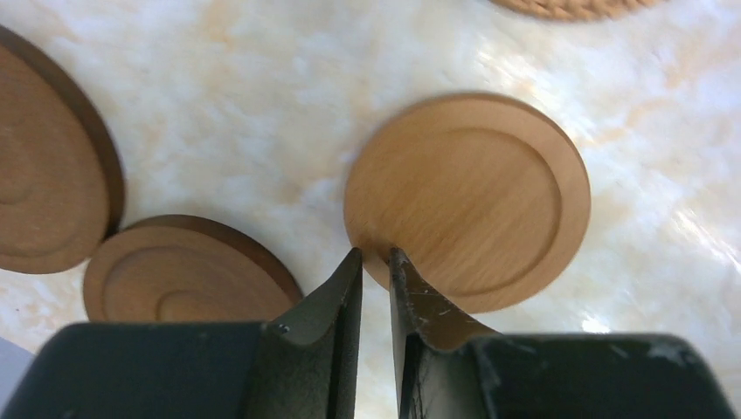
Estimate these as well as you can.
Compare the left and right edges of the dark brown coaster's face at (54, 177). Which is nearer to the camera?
right
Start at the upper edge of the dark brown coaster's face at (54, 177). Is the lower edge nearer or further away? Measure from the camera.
further away
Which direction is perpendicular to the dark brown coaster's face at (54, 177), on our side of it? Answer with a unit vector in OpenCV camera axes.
x=-0.18, y=0.42, z=-0.89
